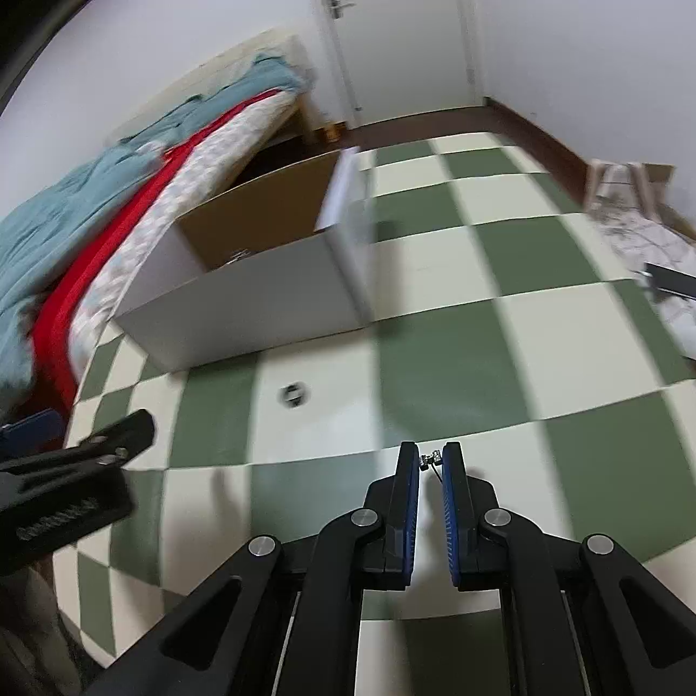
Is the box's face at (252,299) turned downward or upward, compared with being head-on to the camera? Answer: downward
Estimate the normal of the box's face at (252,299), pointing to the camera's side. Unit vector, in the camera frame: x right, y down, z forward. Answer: [-0.02, 0.80, -0.59]
